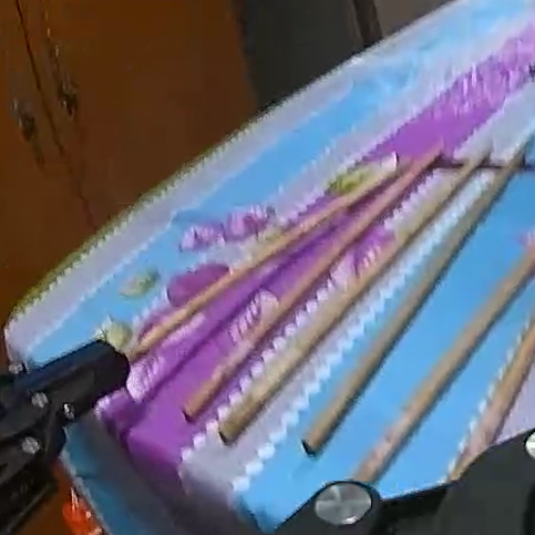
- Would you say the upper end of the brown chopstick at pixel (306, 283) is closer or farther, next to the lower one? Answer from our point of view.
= Farther
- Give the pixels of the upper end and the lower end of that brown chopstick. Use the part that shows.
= (435, 151) and (186, 419)
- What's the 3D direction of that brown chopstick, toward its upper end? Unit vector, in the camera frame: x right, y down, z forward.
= (0.63, -0.58, 0.52)
